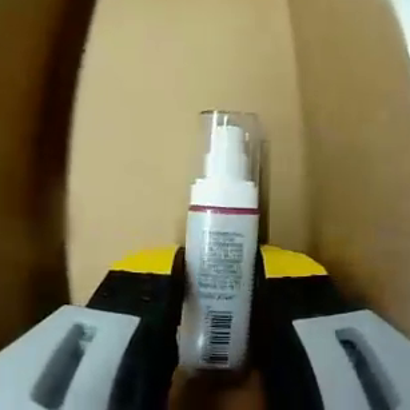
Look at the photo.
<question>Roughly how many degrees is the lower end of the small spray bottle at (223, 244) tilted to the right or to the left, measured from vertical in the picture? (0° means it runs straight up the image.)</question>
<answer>Left by 4°.</answer>
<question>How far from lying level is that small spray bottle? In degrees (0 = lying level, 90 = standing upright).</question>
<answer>9°.</answer>
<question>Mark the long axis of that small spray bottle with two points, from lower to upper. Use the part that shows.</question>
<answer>(213, 372) and (232, 112)</answer>
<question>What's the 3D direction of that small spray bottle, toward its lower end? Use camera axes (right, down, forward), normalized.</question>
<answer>x=-0.09, y=0.99, z=-0.12</answer>
